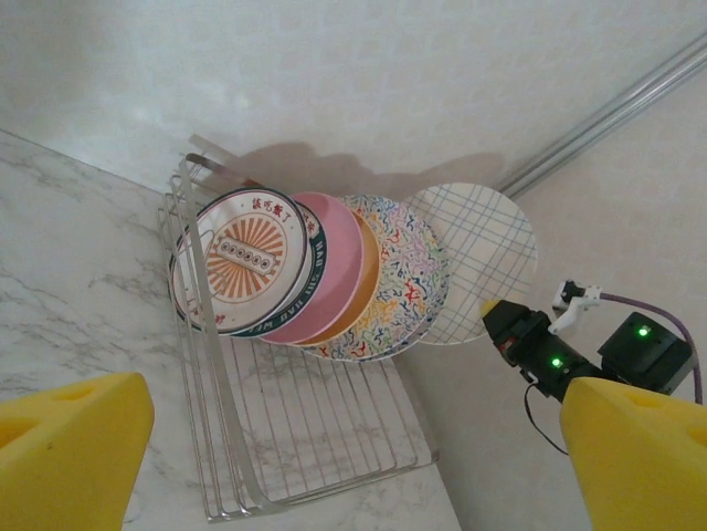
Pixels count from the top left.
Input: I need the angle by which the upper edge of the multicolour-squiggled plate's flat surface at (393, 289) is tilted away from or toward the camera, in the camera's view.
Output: Away by 18°.
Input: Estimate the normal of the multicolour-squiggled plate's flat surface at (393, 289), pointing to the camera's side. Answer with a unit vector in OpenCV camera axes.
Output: (0.01, -0.36, -0.93)
